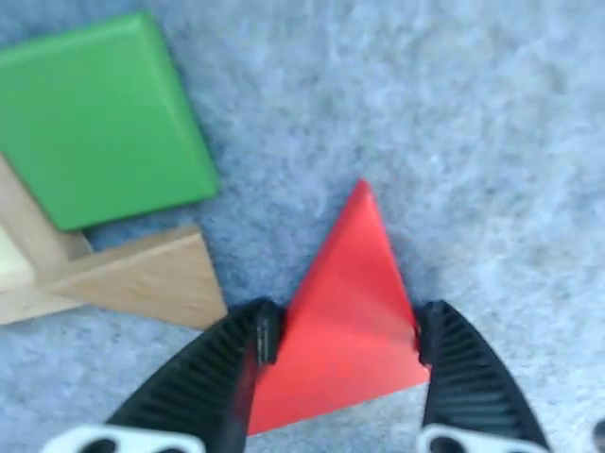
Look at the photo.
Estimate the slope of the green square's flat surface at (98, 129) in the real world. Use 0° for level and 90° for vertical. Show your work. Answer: Normal (right, down, forward): [0.04, 0.58, -0.82]
Up: [0.01, 0.56, -0.83]
Result: 2°
